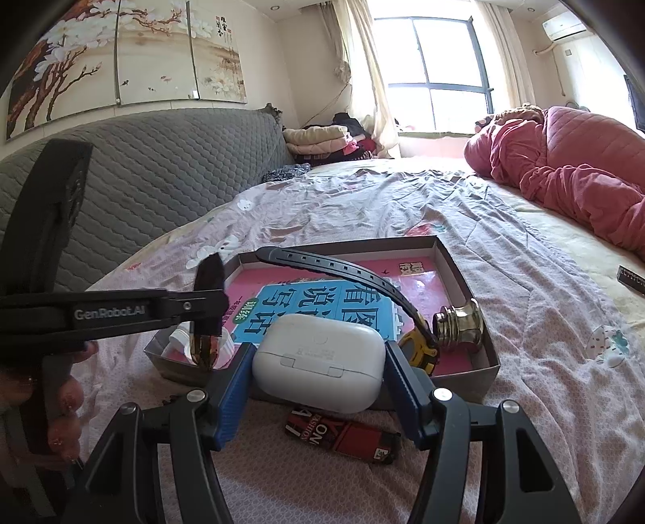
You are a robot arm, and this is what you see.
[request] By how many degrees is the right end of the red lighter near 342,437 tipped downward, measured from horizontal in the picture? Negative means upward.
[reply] 17
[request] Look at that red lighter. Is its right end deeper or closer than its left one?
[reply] closer
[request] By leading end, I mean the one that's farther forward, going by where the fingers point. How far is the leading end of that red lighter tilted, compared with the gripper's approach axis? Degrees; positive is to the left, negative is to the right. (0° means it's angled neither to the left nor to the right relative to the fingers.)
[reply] 62
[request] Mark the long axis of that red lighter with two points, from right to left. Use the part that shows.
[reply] 399,451 and 287,417
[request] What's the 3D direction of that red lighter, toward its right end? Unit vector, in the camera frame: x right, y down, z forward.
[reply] x=0.89, y=0.05, z=-0.45
